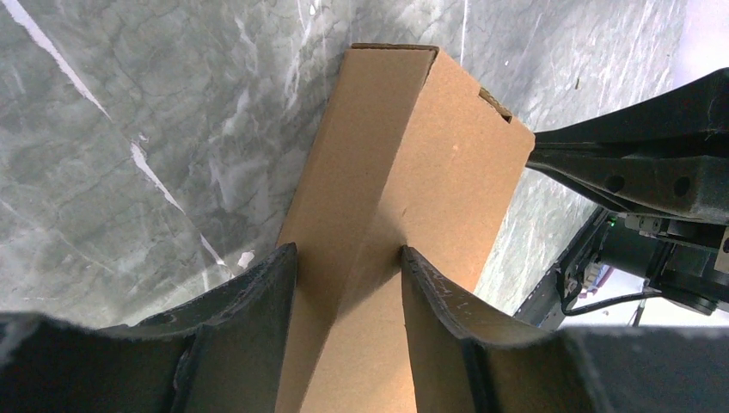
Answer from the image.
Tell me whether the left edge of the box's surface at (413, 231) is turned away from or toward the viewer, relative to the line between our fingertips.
Toward.
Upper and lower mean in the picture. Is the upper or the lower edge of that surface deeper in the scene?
Lower.
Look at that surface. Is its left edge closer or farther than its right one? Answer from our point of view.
Closer.
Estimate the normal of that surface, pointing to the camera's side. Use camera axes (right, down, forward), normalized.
(0.66, 0.30, -0.69)
